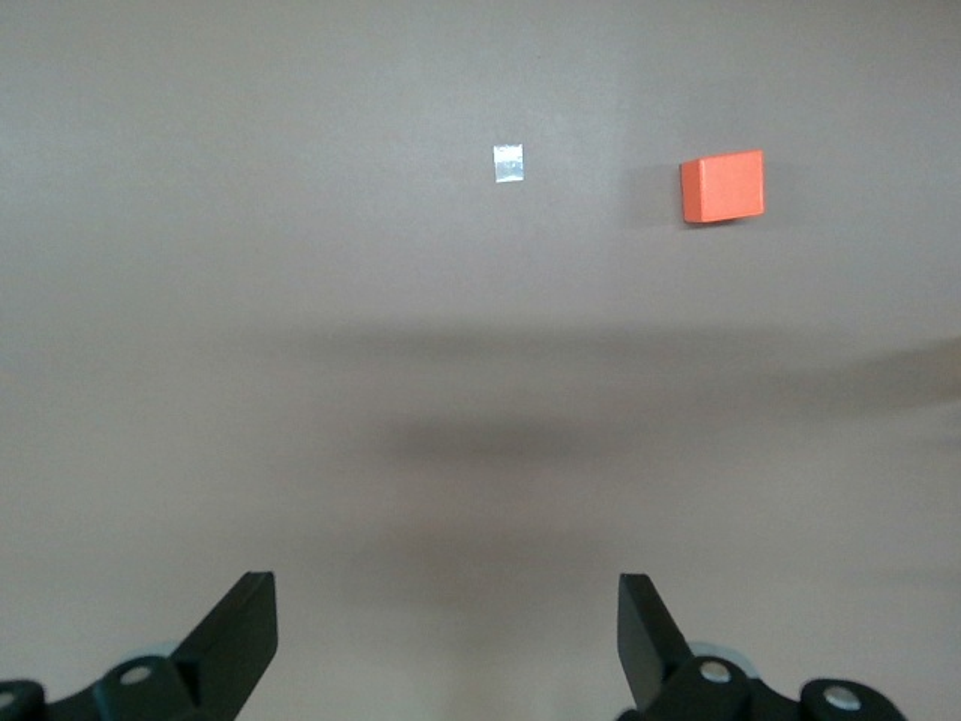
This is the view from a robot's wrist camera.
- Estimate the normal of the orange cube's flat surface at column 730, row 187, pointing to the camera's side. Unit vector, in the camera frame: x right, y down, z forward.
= (-0.05, 0.28, -0.96)
